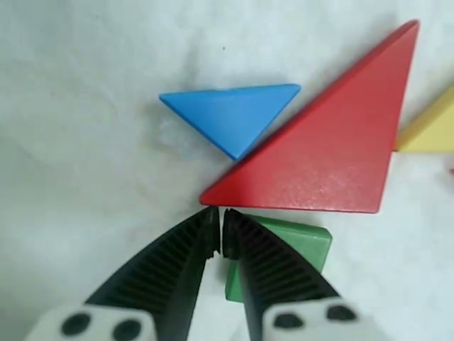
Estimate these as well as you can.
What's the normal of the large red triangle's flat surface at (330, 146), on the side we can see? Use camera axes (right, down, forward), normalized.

[0.04, 0.28, -0.96]

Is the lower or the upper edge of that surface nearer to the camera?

Upper.

